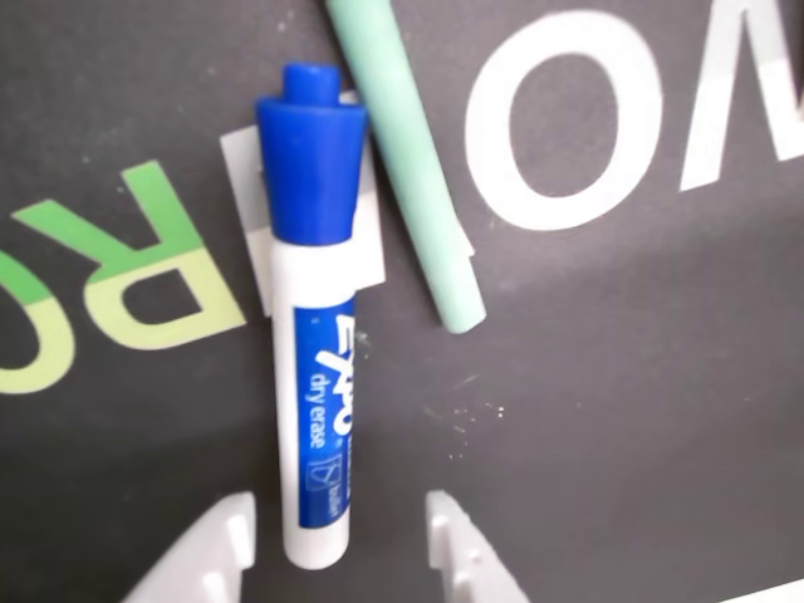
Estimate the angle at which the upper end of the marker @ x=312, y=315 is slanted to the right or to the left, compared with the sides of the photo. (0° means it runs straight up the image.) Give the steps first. Ends: upper x=306, y=64; lower x=317, y=569
Result: left by 1 degree
